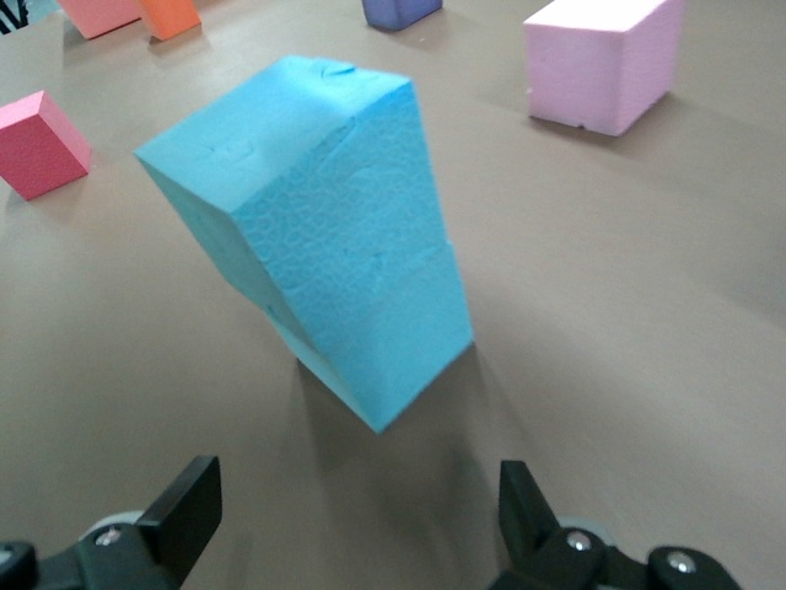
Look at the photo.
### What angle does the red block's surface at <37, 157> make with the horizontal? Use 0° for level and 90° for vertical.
89 deg.

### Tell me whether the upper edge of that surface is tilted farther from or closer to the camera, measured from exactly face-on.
Closer to the camera.

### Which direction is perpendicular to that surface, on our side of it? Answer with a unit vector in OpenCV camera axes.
x=0.40, y=0.60, z=-0.69

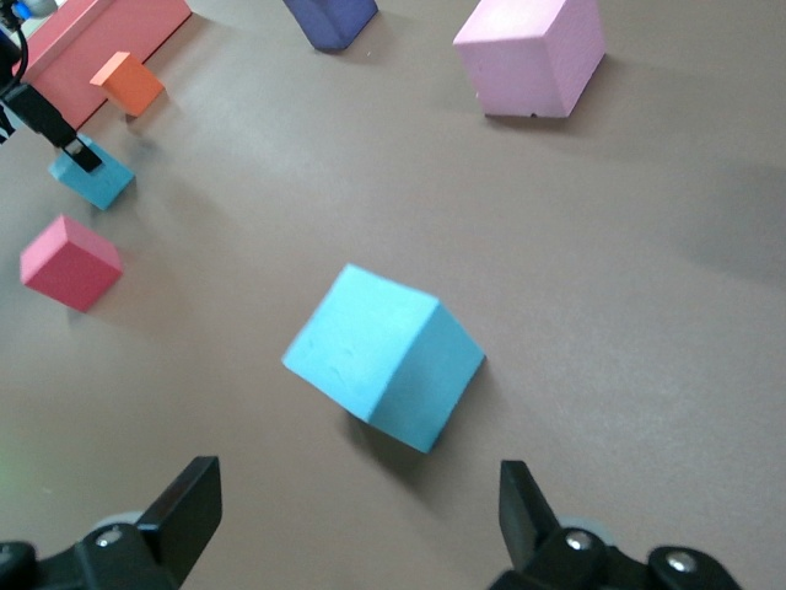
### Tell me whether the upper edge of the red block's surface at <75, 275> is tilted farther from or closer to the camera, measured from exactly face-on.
Closer to the camera.

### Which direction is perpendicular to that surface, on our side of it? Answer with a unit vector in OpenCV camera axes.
x=0.52, y=0.52, z=-0.68

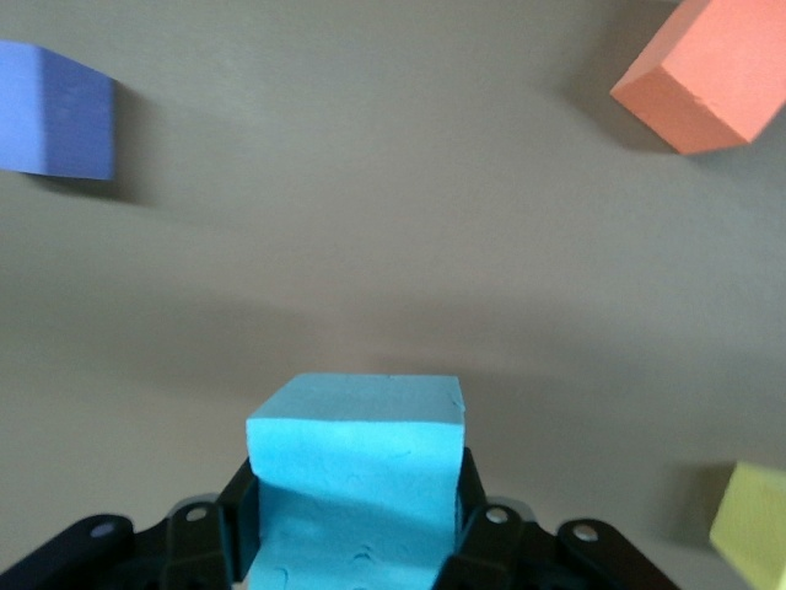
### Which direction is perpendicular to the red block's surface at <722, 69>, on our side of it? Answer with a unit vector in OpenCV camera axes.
x=-0.03, y=0.19, z=-0.98

